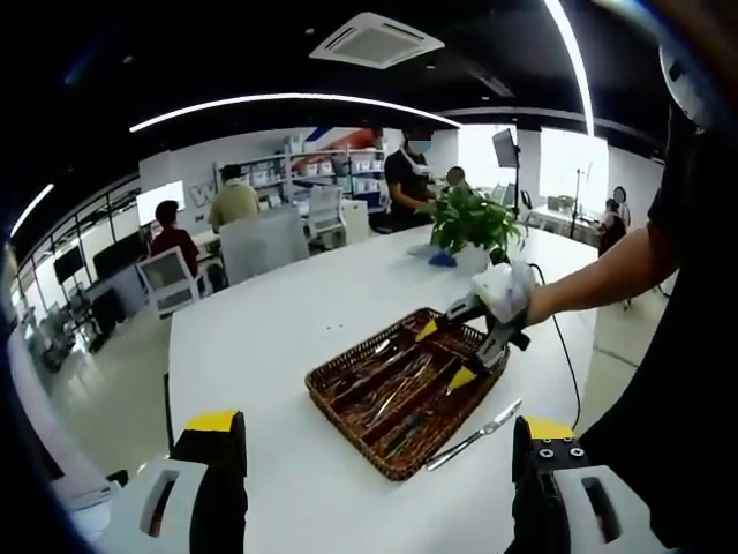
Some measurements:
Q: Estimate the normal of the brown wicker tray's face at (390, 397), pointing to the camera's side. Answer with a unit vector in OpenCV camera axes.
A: [-0.07, -0.90, -0.43]
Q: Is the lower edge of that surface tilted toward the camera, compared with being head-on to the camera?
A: Yes.
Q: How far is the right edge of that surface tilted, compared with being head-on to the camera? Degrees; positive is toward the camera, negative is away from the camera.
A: 2
